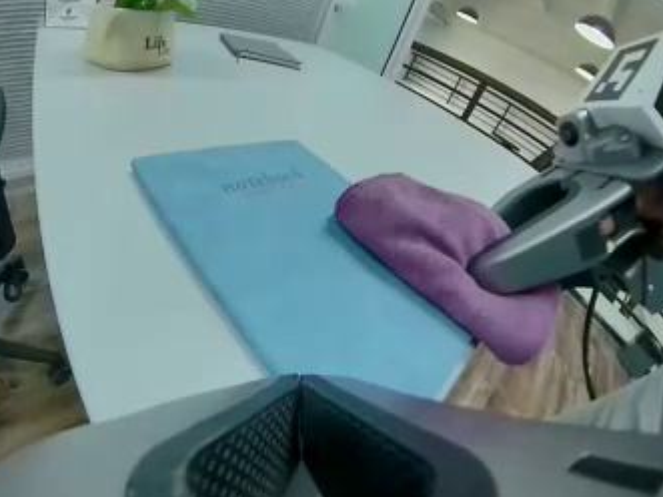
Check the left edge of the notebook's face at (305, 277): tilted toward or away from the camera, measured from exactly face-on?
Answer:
toward
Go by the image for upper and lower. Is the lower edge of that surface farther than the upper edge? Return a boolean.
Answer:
false
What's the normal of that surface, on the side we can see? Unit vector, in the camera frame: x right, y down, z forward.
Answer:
(0.36, -0.68, -0.64)
